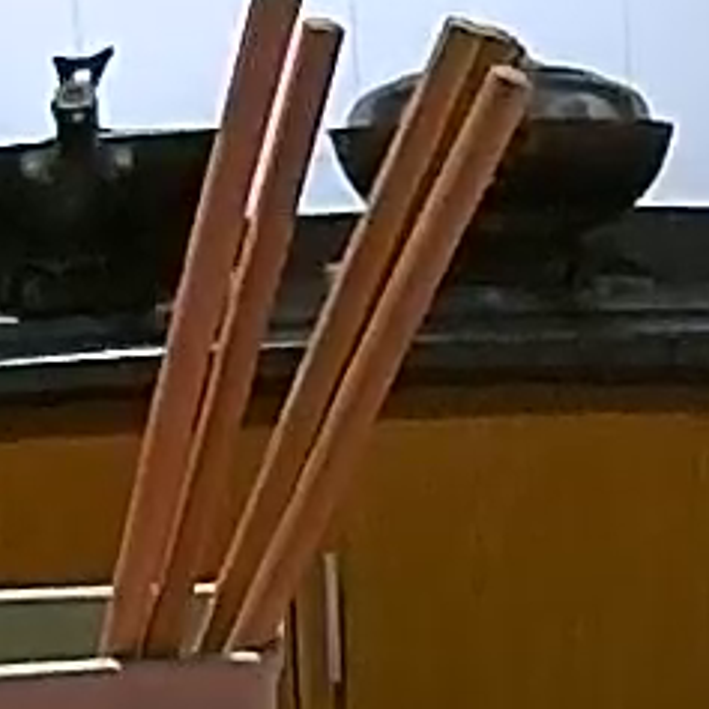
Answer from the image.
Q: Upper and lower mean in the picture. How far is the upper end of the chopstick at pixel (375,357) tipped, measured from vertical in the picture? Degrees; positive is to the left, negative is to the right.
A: -25
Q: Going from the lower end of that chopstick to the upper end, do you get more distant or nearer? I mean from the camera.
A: Nearer.
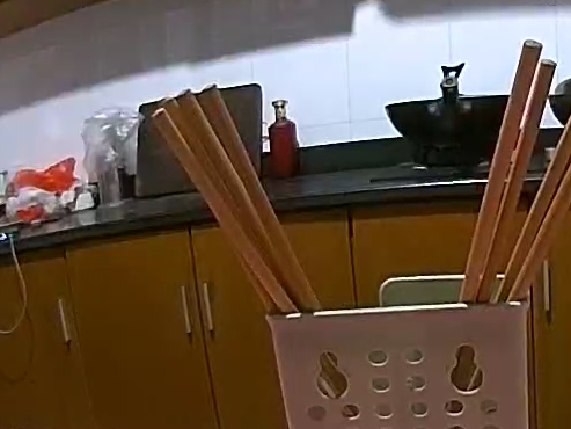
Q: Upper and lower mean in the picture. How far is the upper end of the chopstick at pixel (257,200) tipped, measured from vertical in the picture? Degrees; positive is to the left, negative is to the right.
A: 25
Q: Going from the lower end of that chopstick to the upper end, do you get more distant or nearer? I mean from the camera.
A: Nearer.
